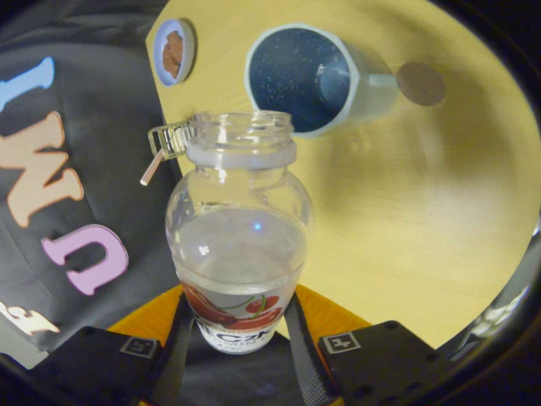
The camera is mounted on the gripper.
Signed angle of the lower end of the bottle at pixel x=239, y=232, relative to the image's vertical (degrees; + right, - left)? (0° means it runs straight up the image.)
0
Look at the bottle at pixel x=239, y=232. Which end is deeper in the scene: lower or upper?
the lower end
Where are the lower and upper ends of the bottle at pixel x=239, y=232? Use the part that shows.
x=239, y=353 and x=239, y=110
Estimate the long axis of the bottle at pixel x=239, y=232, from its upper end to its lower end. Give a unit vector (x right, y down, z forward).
[-0.03, 0.98, 0.19]
